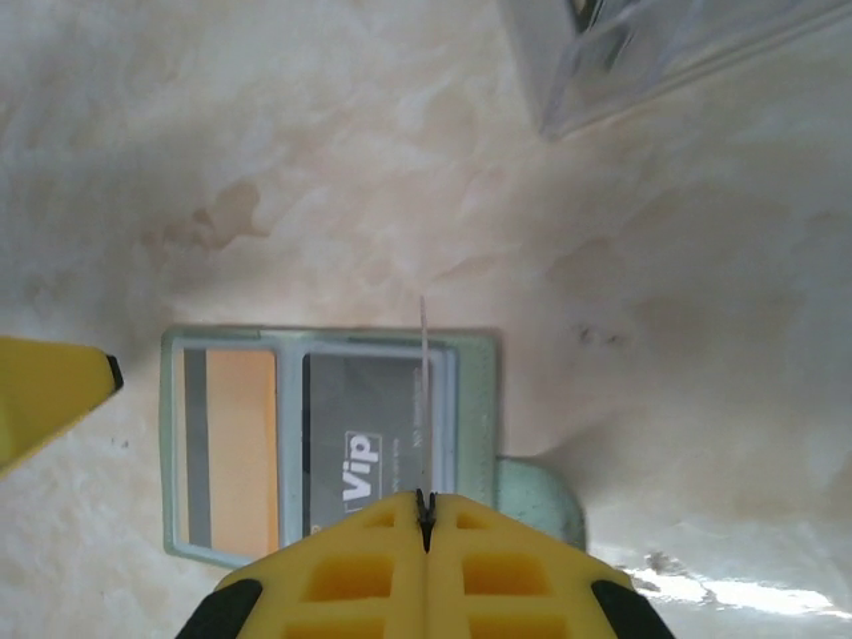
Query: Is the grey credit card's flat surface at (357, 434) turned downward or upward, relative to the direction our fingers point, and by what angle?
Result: 26 deg upward.
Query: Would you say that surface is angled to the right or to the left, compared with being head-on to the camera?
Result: To the left.
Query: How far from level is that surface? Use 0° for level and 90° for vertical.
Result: 2 deg.
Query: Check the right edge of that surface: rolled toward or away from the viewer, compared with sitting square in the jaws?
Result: Toward the viewer.
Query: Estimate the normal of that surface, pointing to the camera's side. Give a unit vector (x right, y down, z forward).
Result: [-0.39, -0.01, -0.92]
